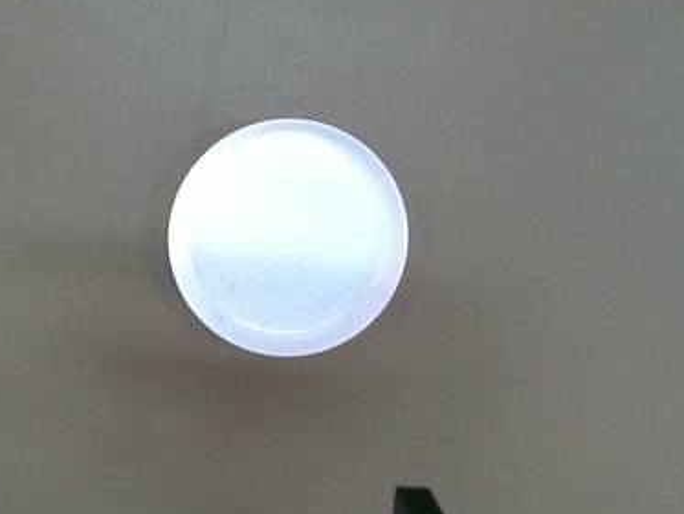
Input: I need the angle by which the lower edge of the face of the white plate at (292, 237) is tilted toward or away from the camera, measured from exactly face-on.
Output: 11 degrees away from the camera
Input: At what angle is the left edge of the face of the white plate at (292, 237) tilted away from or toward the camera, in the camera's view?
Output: 6 degrees toward the camera
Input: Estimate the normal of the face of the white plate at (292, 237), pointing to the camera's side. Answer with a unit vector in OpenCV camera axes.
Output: [0.16, 0.22, -0.96]
